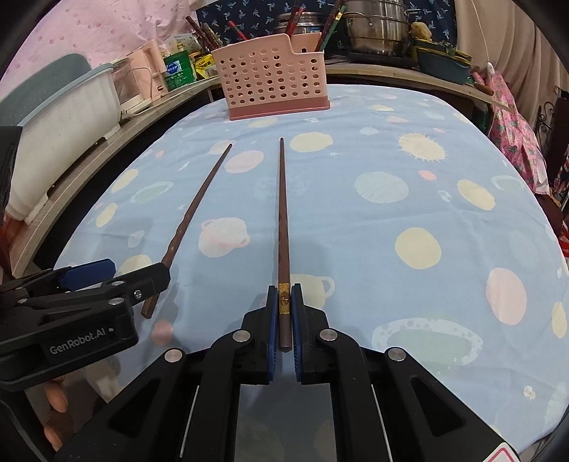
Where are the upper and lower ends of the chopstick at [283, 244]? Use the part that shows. [281, 137] and [285, 351]
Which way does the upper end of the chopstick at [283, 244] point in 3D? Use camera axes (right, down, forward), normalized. (-0.02, -0.72, 0.70)
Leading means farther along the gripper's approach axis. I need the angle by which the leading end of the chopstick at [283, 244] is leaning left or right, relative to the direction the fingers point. 1 degree left.
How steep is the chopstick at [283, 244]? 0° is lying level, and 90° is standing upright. 3 degrees.
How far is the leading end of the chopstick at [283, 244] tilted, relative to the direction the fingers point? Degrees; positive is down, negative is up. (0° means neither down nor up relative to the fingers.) -33
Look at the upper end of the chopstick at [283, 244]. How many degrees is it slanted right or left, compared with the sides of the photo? 1 degree left.
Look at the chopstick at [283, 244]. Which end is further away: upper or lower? The upper end.
